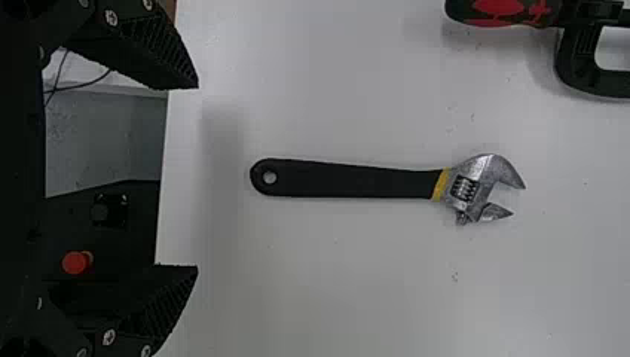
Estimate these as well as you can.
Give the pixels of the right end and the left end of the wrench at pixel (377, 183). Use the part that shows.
(525, 192) and (250, 176)

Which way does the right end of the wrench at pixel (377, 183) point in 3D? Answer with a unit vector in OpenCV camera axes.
x=1.00, y=0.06, z=0.07

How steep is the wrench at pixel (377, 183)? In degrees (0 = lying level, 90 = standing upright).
1 degree

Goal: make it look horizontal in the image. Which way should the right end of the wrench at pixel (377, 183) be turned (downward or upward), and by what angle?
turn it 3 degrees up

